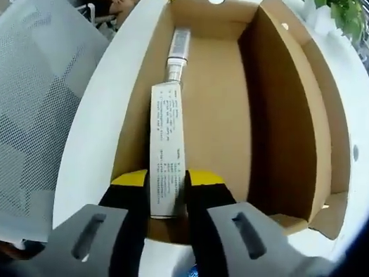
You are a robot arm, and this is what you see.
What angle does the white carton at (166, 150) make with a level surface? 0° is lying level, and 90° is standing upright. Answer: 1 degree
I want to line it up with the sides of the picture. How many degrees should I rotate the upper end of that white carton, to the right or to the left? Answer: Turn it right by 1 degree
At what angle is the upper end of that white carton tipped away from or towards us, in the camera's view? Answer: Away by 13 degrees
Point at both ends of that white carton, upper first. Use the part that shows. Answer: (165, 82) and (168, 217)
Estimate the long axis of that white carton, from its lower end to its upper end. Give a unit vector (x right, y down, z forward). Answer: x=-0.06, y=-0.97, z=0.25
